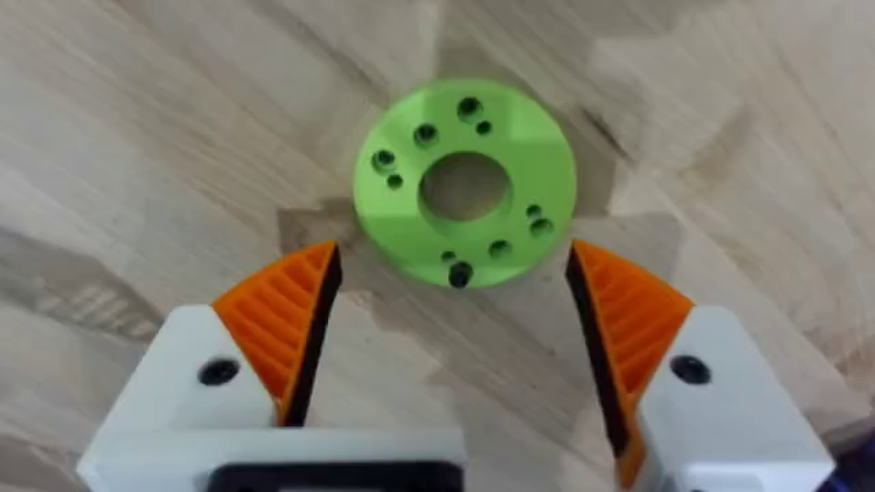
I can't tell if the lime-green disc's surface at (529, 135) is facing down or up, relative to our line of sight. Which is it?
Down.
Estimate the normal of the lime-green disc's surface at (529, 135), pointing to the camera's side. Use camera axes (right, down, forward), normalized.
(-0.02, 0.46, -0.89)
